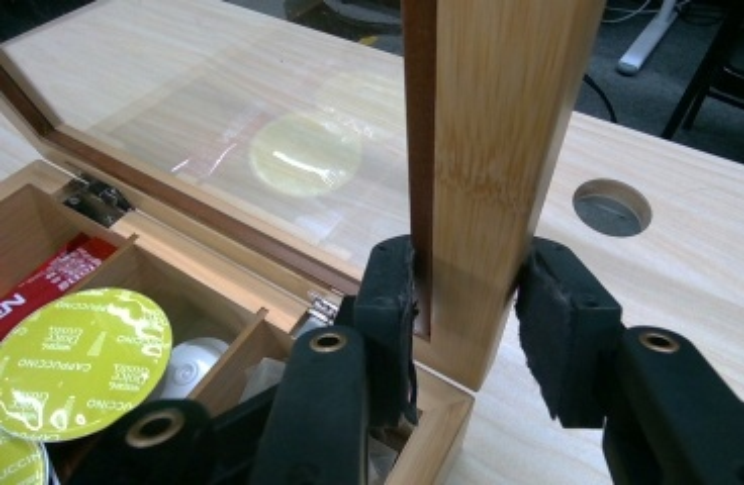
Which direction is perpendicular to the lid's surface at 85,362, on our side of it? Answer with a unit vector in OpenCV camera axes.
x=0.09, y=-0.56, z=-0.83
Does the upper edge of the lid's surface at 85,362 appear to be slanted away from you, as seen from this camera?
yes
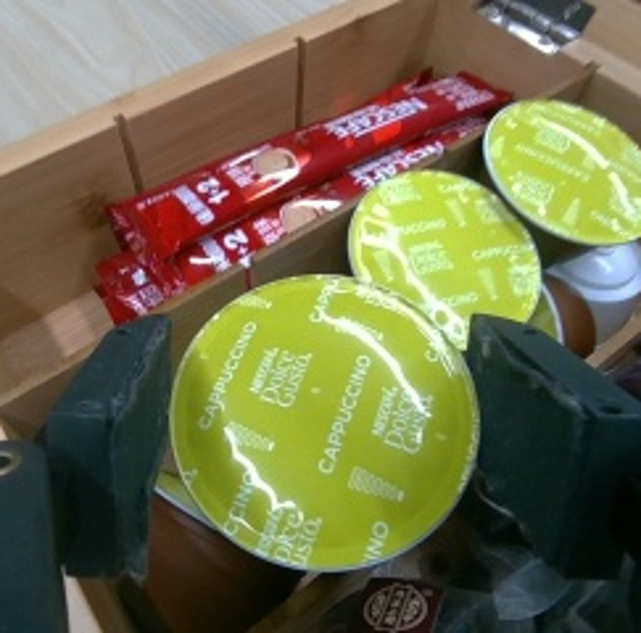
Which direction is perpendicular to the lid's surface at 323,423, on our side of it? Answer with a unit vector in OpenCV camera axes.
x=-0.01, y=-0.33, z=-0.94
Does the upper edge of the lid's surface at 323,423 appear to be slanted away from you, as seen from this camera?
yes
